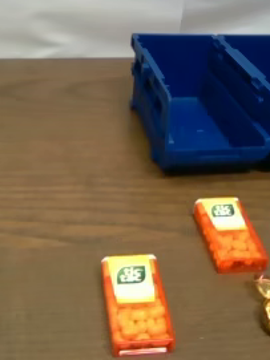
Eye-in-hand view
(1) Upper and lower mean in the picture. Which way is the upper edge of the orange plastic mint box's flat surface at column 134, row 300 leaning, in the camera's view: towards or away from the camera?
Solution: away from the camera
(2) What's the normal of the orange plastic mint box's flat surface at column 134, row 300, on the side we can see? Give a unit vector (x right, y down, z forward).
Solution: [0.08, -0.76, -0.65]
